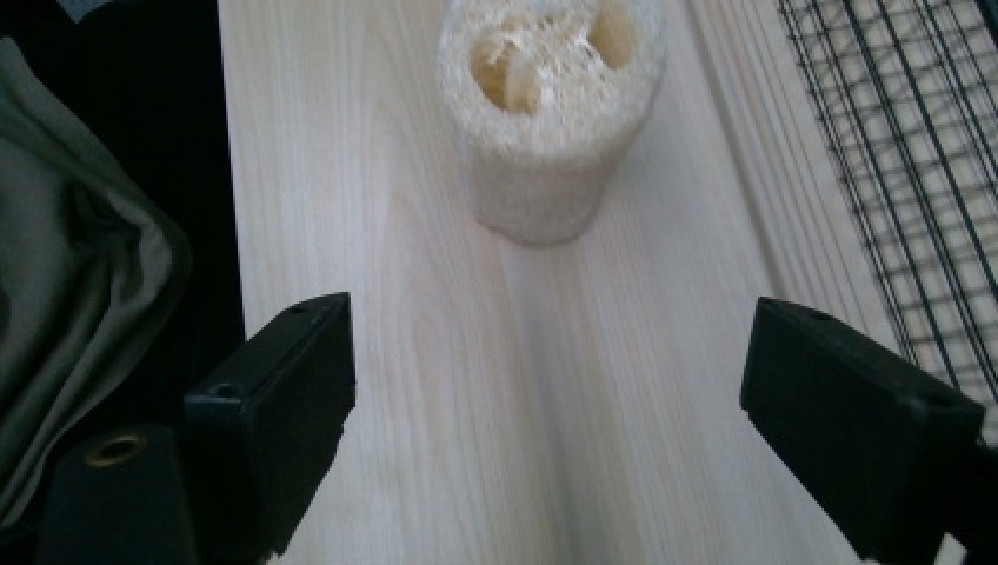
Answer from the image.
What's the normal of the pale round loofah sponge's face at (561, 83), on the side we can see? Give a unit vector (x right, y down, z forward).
(-0.01, 0.00, -1.00)

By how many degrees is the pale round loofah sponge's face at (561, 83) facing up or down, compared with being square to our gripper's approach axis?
18 deg up

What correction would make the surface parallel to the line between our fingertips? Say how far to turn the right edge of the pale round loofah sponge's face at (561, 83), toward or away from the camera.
turn it 1 deg away from the camera

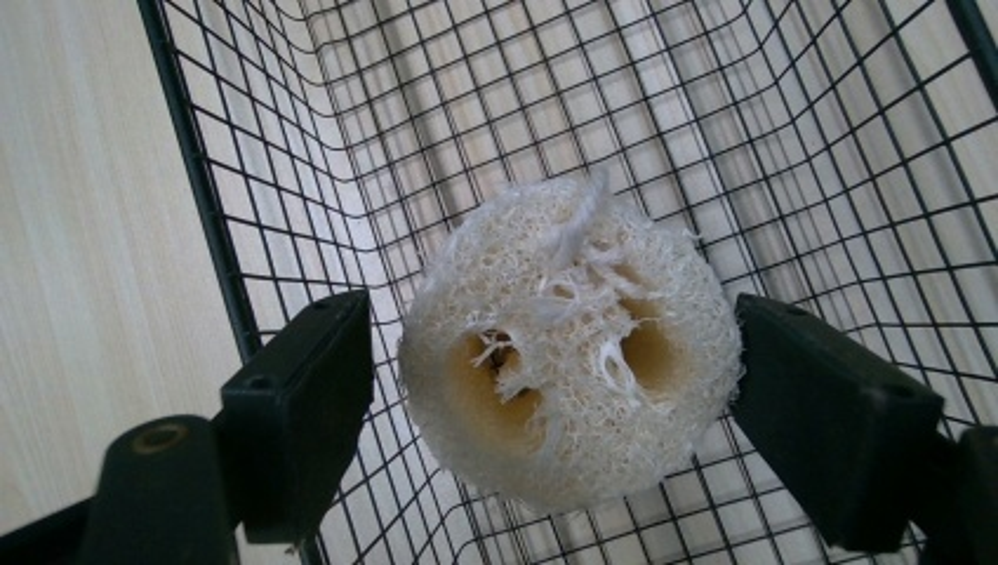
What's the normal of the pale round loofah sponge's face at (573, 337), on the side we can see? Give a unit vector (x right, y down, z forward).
(-0.01, 0.14, -0.99)

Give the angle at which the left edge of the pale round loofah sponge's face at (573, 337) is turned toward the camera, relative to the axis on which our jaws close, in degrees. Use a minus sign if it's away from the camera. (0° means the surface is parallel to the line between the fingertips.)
-1

